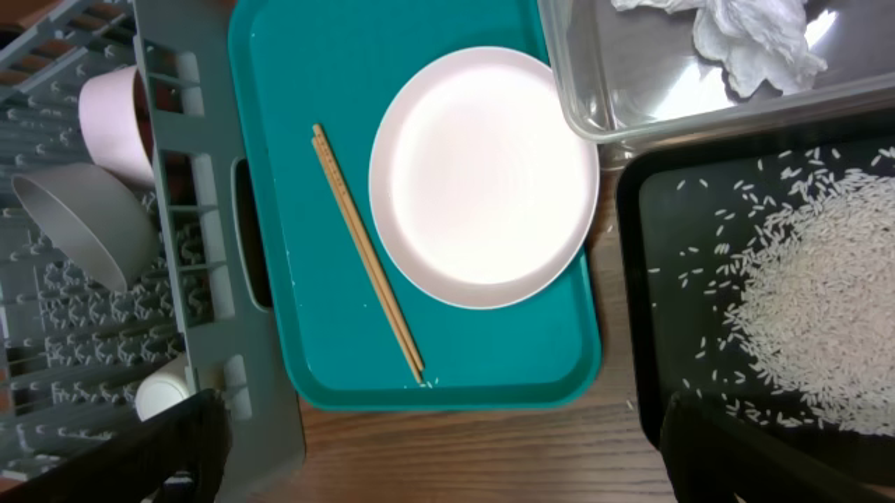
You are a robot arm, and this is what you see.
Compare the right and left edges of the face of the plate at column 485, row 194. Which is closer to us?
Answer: right
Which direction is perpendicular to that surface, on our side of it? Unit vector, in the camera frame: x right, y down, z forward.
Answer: (-0.46, 0.08, -0.89)
